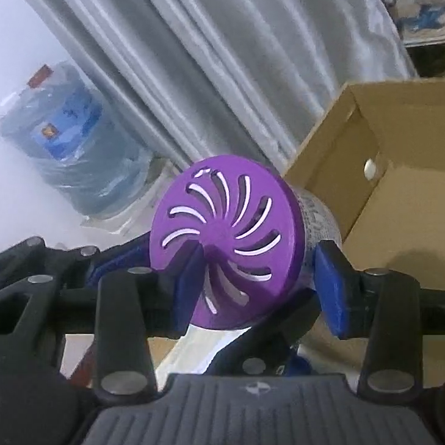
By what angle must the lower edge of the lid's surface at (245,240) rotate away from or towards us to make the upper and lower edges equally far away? turn it 12° away from us
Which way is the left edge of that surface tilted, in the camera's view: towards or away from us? away
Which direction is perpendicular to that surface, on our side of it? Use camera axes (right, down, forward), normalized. (-0.55, -0.21, -0.81)
